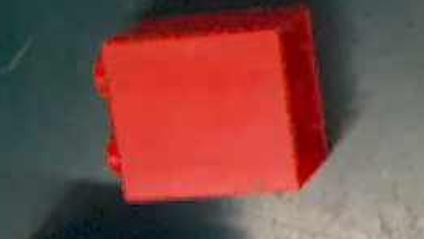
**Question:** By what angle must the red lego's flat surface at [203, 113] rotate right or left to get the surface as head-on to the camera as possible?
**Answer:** Turn it 27 degrees right

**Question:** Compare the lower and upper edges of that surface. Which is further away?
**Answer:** Lower

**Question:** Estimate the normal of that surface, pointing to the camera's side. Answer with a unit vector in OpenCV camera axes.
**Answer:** [-0.42, 0.33, -0.84]

